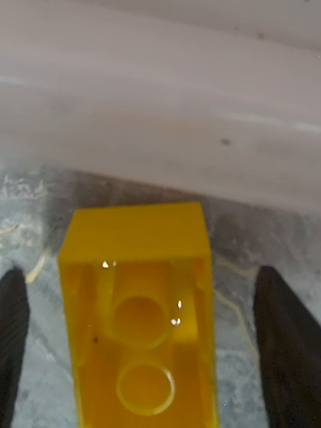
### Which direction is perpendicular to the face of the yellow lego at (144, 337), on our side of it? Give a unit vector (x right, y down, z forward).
(0.06, 0.49, -0.87)

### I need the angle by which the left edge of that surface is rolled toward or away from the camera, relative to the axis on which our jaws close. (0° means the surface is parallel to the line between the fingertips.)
0°

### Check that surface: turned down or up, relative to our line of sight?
down

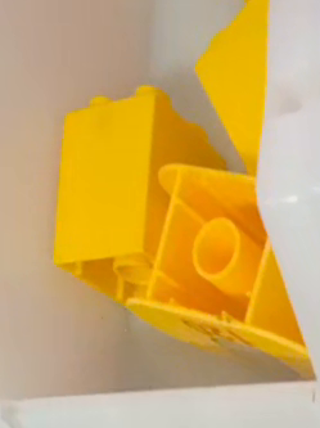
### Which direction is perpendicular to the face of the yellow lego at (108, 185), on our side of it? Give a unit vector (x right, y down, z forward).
(-0.62, -0.40, -0.67)

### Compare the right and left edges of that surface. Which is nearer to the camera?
right

